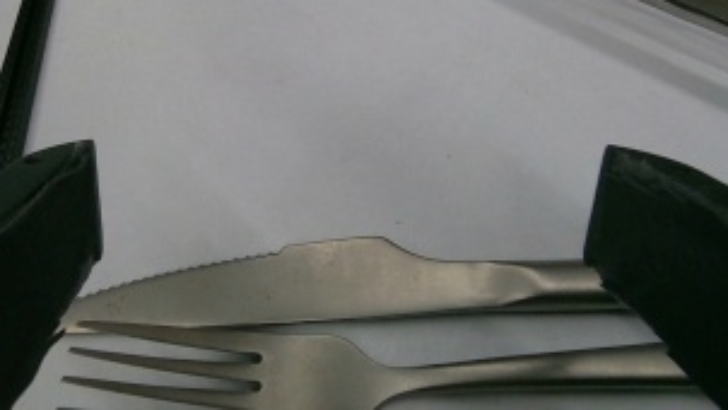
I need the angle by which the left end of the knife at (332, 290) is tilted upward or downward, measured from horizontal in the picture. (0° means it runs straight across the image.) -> 2 degrees down.
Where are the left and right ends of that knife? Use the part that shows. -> (65, 298) and (617, 279)
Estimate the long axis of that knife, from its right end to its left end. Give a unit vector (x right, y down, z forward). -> [-1.00, 0.06, -0.01]
